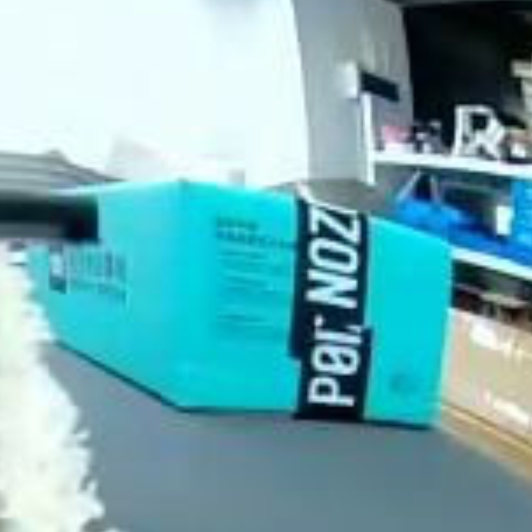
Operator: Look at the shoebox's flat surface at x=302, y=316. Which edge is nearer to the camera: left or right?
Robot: The left edge
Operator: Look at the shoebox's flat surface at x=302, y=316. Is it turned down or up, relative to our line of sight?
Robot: Down
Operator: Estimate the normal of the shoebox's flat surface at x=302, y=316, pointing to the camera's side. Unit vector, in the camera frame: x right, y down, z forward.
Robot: x=0.53, y=0.09, z=-0.84
